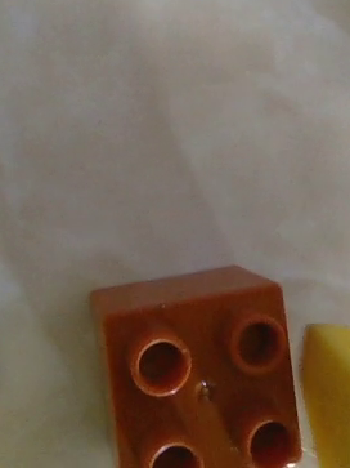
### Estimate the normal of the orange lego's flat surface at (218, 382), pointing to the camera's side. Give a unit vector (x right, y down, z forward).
x=0.24, y=0.05, z=-0.97

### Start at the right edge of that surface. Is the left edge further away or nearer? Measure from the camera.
Nearer

